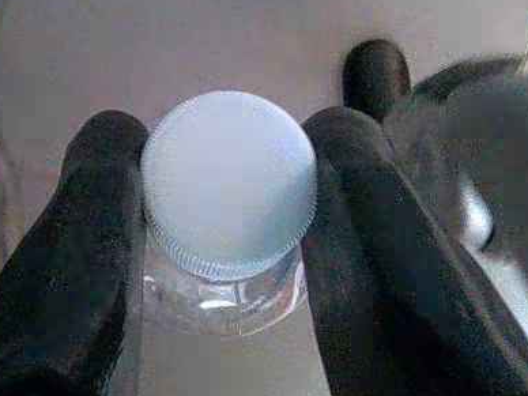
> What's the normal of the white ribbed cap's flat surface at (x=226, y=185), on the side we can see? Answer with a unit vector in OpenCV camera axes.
[0.16, -0.16, -0.97]
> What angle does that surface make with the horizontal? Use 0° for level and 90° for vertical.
23 degrees
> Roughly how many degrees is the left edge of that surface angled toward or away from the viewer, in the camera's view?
6 degrees toward the viewer
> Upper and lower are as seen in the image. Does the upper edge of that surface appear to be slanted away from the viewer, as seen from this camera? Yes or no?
yes
